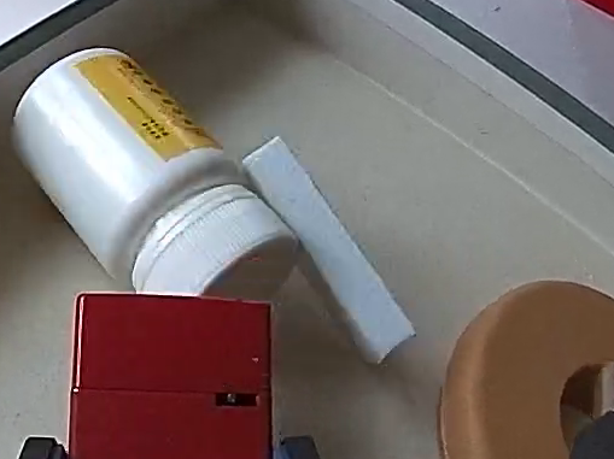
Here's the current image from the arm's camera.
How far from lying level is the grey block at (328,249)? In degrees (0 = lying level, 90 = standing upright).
9°

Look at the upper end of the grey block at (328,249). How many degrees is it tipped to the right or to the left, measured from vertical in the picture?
To the left by 34°

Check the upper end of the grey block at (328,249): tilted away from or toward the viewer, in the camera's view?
Away from the viewer

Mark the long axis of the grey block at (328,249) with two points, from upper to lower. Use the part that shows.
(258,147) and (395,352)

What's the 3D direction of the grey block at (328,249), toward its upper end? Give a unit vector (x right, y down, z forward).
(-0.55, -0.81, 0.22)

